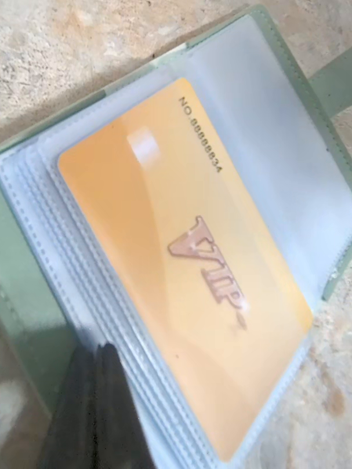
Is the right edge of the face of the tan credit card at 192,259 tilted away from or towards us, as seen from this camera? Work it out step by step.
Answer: Normal (right, down, forward): (0.64, -0.08, -0.77)
Result: Away
